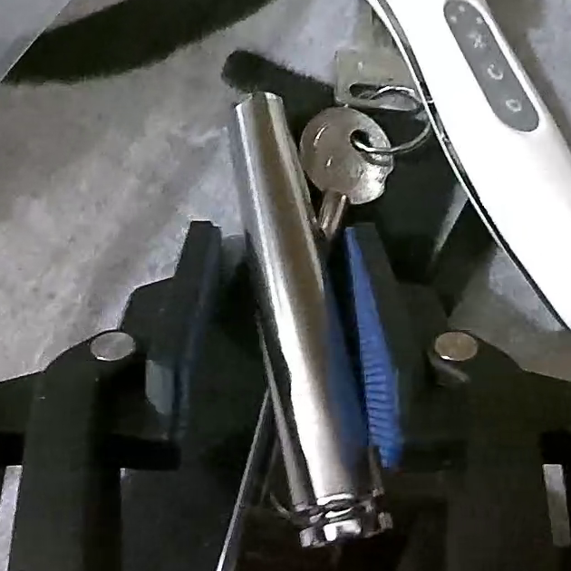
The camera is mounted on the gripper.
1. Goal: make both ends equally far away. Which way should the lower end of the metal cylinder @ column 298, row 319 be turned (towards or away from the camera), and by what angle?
turn it away from the camera by 30°
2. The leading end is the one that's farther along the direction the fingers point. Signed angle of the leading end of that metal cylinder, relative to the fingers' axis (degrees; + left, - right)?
10
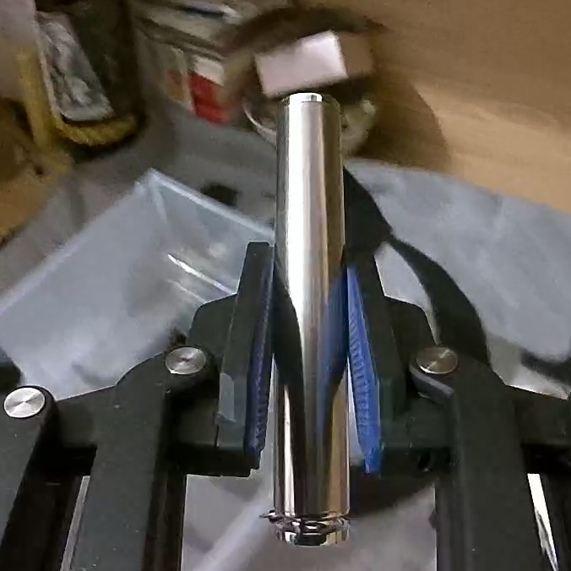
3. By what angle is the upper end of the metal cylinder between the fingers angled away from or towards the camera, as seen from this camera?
away by 5°
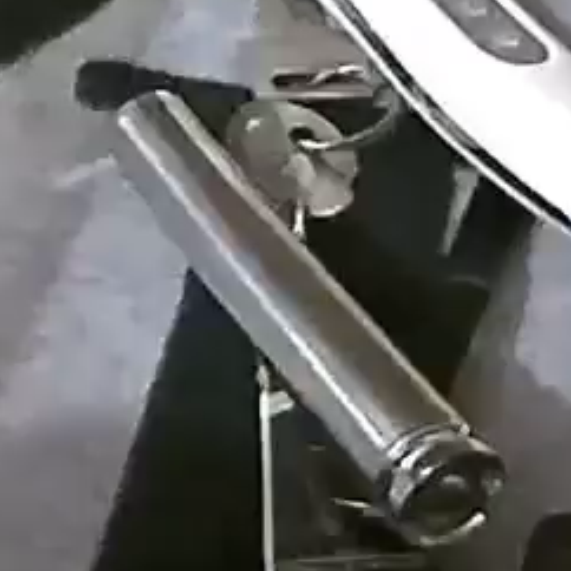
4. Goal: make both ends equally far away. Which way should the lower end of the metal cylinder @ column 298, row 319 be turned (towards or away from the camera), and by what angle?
turn it away from the camera by 47°
